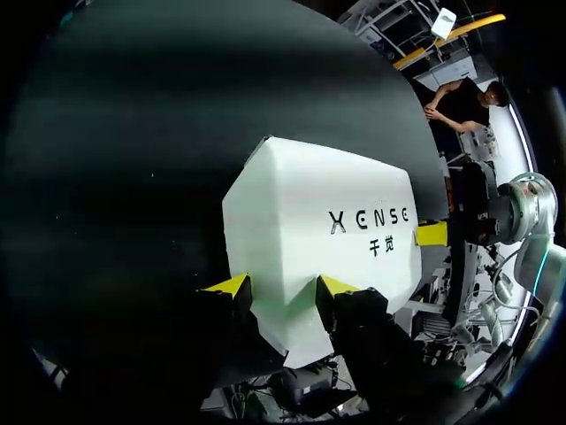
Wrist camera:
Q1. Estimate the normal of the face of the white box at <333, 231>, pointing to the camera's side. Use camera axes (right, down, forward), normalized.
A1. x=0.45, y=-0.12, z=-0.88

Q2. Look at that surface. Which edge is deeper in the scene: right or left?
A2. Right.

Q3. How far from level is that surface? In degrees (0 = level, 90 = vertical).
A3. 0 degrees.

